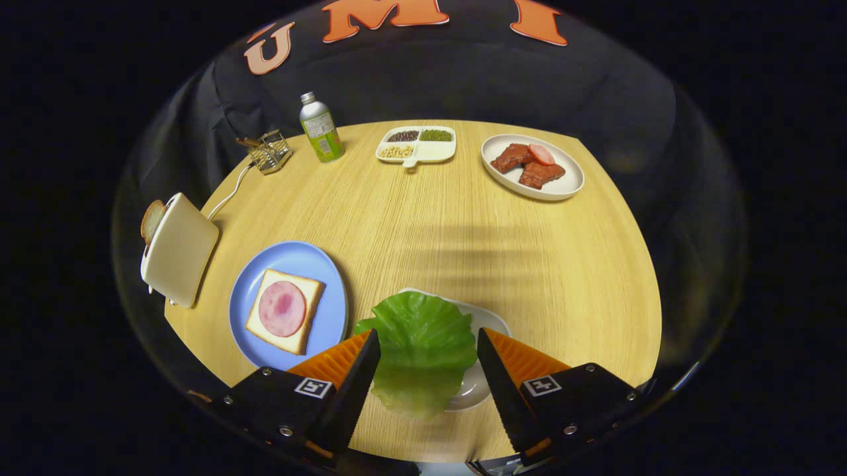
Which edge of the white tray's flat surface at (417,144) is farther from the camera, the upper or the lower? Upper
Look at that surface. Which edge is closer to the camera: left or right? Right
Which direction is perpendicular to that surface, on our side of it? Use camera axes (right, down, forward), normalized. [-0.08, -0.53, -0.84]
